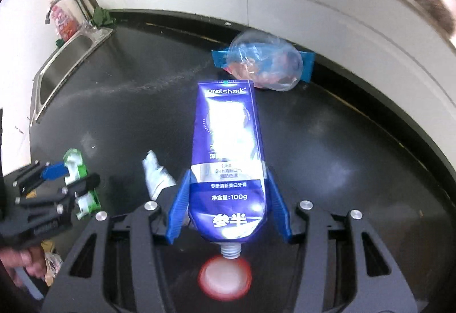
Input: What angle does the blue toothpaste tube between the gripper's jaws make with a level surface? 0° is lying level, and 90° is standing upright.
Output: 8 deg.
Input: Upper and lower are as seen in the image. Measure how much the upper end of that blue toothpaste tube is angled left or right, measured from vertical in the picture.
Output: Left by 1 deg.
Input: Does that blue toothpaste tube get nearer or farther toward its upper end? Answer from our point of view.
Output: Farther.
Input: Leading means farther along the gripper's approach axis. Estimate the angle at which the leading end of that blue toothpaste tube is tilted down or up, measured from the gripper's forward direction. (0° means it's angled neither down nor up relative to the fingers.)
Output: Up by 41 deg.
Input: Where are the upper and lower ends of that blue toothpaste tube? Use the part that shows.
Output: (226, 80) and (230, 258)
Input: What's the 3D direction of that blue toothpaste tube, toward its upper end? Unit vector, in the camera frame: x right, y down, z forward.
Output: x=-0.02, y=-0.90, z=0.43
